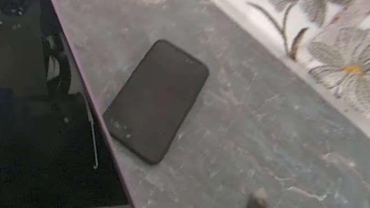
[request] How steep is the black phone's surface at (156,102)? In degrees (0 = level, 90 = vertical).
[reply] 1°
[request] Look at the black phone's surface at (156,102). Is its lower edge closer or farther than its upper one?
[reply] closer
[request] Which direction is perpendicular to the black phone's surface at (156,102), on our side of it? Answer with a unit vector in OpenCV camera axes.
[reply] x=0.34, y=-0.51, z=-0.79
